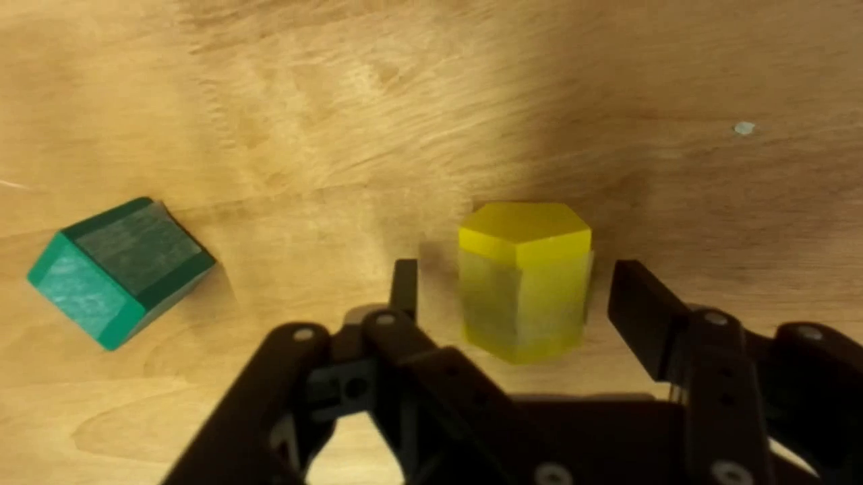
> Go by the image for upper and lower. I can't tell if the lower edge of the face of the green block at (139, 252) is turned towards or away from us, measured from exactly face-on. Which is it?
towards
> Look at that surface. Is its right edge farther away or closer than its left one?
farther away
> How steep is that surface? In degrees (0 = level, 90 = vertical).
89 degrees
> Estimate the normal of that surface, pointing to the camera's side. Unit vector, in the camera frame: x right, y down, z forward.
x=0.71, y=-0.59, z=-0.39
